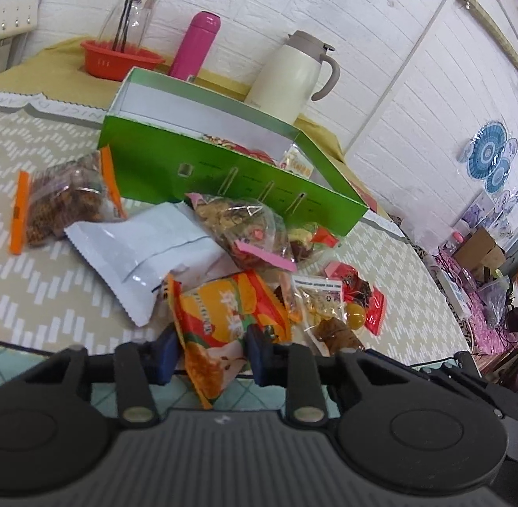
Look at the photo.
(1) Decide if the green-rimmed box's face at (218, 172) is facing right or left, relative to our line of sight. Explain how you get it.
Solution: Normal (right, down, forward): (0.24, 0.74, -0.63)
Result: right
